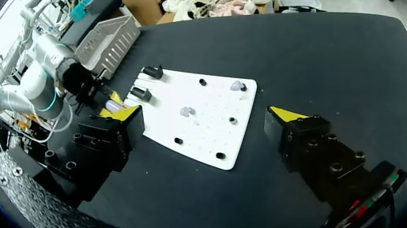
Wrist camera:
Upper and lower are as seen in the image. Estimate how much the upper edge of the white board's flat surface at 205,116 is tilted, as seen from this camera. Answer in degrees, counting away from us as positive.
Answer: 19
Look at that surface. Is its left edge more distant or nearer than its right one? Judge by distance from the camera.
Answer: More distant.
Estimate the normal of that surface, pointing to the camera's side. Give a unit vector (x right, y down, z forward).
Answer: (-0.40, -0.32, -0.86)
